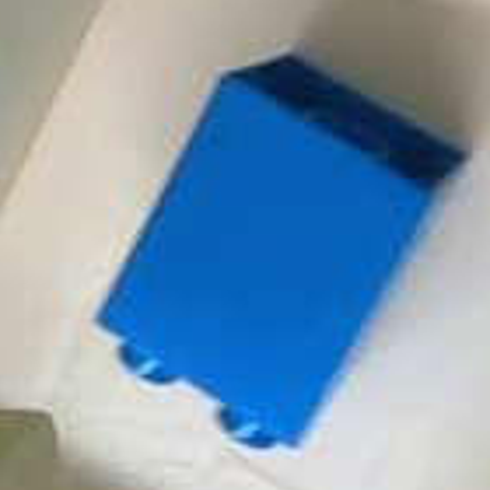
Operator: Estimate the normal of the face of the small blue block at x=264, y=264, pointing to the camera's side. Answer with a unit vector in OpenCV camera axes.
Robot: [-0.29, 0.24, -0.93]
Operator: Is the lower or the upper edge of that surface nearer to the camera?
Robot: The upper edge.
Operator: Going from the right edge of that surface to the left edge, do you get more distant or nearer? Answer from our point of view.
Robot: More distant.
